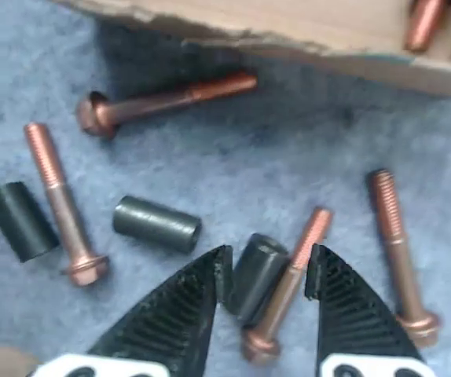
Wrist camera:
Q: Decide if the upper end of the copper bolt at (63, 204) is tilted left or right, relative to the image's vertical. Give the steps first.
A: Ends: upper (32, 122); lower (92, 283)
Result: left
